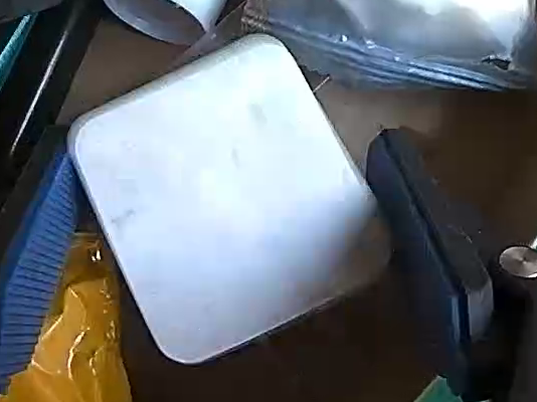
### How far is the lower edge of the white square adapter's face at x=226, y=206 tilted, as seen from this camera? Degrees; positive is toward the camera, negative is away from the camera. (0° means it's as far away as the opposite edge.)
11

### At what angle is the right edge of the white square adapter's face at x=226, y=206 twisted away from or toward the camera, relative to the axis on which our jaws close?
0°

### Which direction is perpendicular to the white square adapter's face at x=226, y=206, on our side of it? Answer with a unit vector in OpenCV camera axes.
(0.08, -0.20, -0.98)

